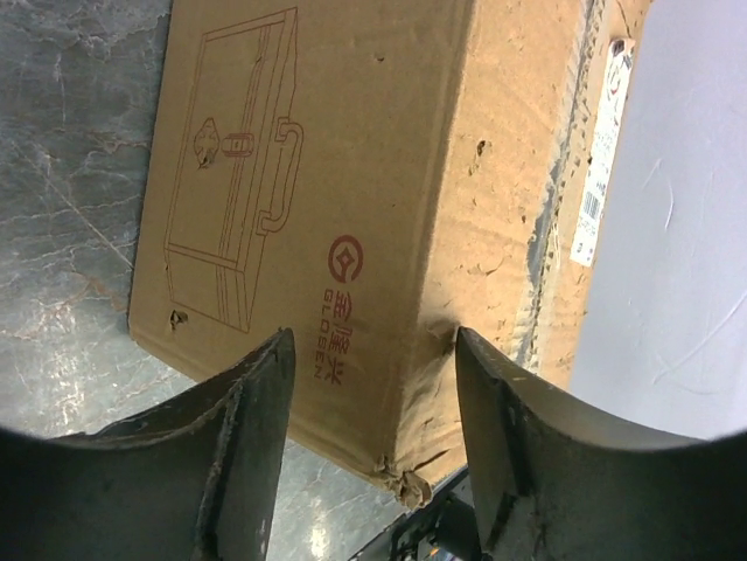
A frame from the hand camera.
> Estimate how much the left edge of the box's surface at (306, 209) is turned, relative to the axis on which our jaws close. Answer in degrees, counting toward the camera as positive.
-38
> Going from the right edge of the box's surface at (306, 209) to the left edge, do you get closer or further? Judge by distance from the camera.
Further
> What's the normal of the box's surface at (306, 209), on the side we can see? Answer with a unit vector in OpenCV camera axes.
x=-0.63, y=-0.05, z=-0.77
